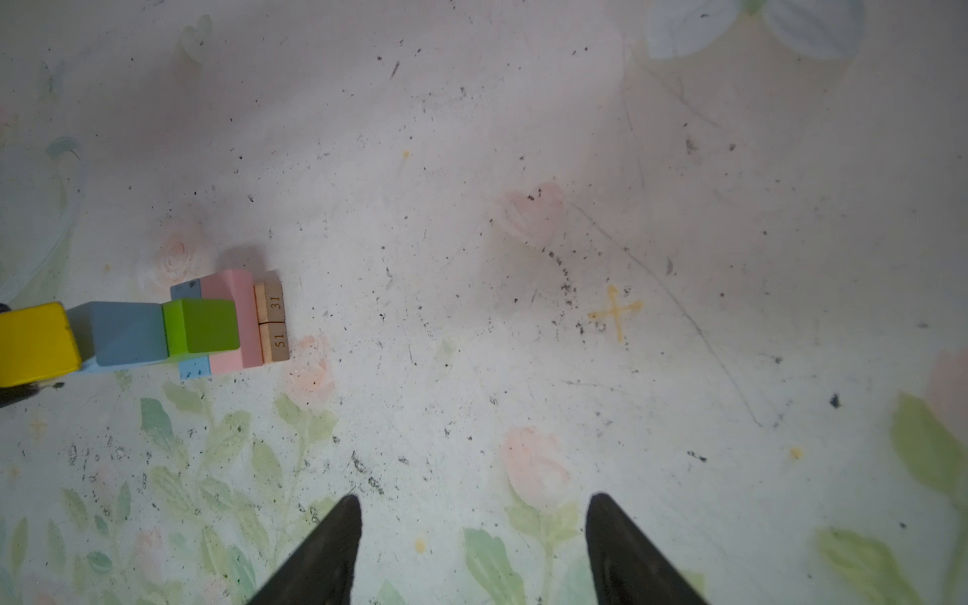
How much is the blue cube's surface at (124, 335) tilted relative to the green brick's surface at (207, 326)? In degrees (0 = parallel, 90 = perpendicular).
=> 1 degree
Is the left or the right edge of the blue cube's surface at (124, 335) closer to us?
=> the left edge
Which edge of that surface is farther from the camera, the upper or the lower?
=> the upper edge
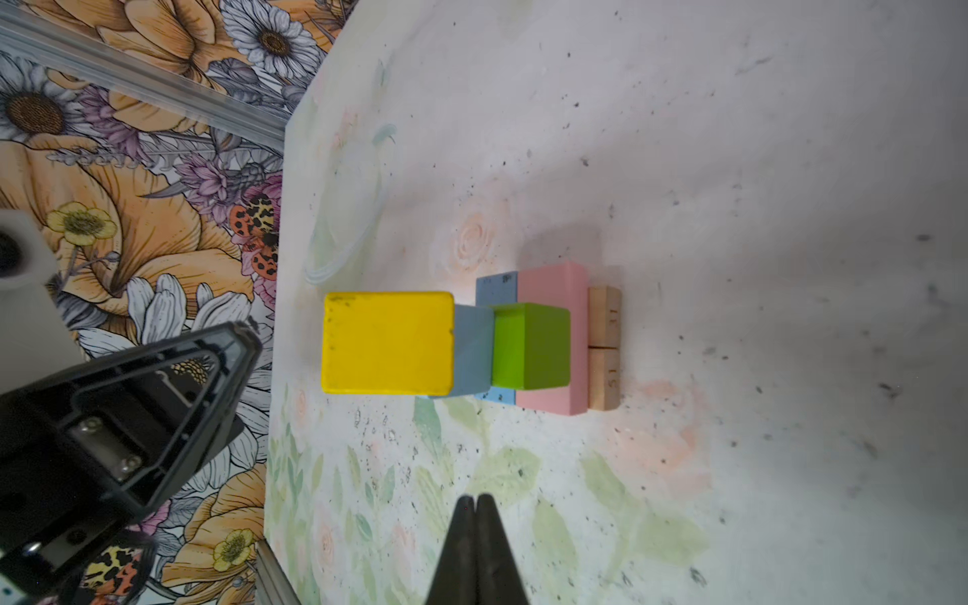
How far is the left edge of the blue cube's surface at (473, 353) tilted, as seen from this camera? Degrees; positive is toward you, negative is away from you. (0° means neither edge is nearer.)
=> 43
